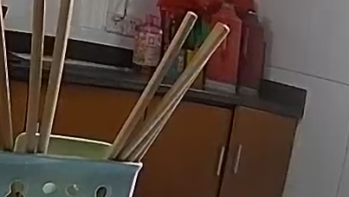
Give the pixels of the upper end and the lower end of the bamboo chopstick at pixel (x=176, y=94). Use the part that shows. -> (x=223, y=24) and (x=126, y=163)
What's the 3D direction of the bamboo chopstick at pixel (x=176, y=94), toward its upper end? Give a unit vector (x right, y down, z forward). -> (0.60, -0.79, -0.15)
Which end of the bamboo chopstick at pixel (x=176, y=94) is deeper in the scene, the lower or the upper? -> Lower.
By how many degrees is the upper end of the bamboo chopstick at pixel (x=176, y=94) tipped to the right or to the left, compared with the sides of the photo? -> Right by 35°.
